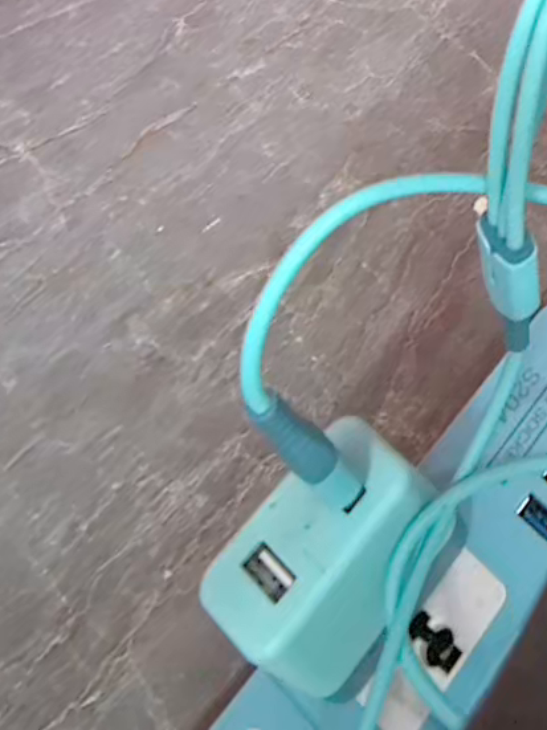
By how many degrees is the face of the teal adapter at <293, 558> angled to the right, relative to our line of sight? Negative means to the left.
-26

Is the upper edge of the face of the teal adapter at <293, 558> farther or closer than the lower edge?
Farther

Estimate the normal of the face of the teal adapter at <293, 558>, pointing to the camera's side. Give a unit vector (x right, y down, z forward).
(-0.43, -0.37, -0.82)

